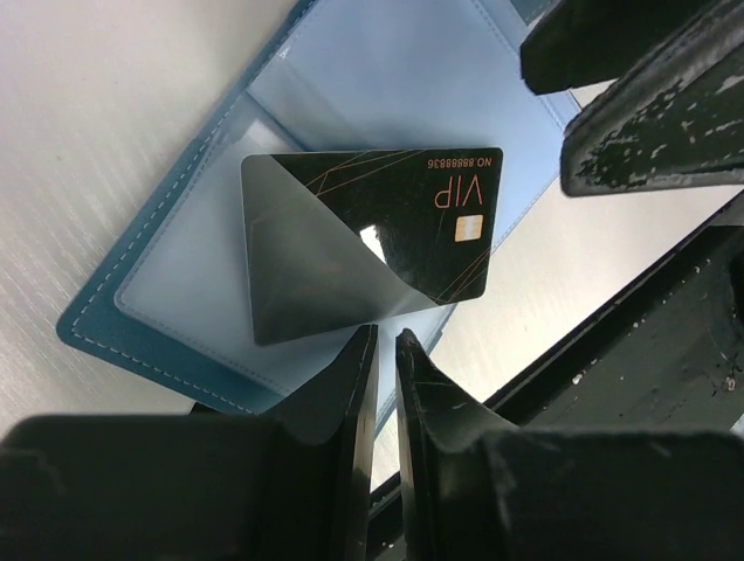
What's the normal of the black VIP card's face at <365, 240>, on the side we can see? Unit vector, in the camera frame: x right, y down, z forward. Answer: x=0.43, y=0.35, z=-0.83
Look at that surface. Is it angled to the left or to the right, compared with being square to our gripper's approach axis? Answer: right
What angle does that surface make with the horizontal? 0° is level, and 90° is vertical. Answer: 12 deg
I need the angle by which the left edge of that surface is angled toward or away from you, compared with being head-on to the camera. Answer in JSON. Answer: {"direction": "toward", "degrees": 26}
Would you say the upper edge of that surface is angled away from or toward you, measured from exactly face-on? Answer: toward
